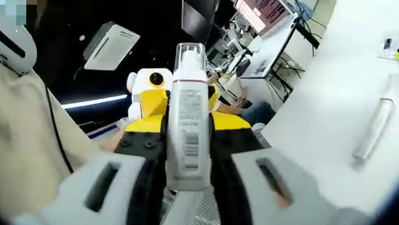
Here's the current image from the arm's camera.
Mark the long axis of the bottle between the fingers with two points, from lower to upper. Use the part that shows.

(187, 191) and (191, 43)

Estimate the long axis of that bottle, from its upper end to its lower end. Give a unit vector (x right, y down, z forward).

(0.01, 0.95, -0.31)

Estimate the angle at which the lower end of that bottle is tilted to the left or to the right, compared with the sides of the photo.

2° to the left

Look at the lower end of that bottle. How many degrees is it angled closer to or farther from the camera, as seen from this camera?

20° closer to the camera

